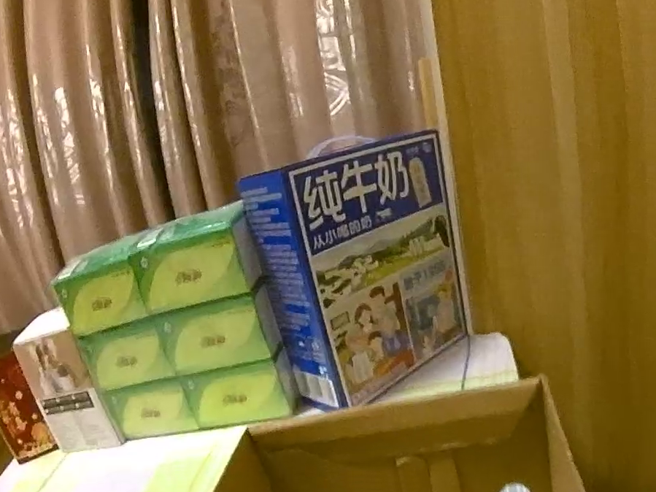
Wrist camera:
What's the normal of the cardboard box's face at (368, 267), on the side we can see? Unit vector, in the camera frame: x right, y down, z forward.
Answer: [0.60, 0.02, -0.80]
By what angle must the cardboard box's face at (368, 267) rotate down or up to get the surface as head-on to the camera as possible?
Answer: turn it 4 deg up
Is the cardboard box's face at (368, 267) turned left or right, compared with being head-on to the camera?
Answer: right
